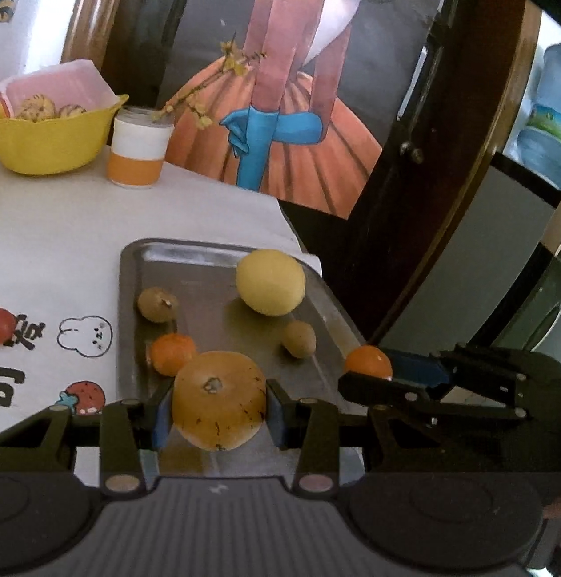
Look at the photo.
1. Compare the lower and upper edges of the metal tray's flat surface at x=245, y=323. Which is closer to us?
The lower edge
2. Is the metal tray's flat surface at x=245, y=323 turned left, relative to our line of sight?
No
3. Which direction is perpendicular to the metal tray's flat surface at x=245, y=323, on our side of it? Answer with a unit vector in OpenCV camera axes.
(0.35, -0.76, -0.54)
